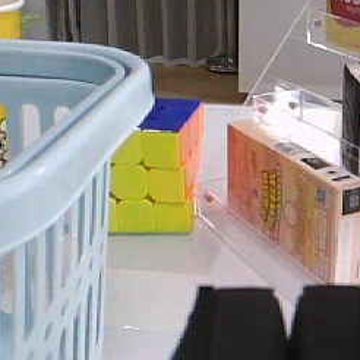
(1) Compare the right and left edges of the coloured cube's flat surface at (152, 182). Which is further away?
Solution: Left.
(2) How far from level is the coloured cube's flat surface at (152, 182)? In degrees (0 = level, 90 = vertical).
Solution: 89 degrees.
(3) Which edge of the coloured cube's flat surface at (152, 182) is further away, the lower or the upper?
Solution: Lower.
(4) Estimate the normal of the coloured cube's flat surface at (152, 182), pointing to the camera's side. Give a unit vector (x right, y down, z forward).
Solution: (-0.10, 0.43, -0.90)
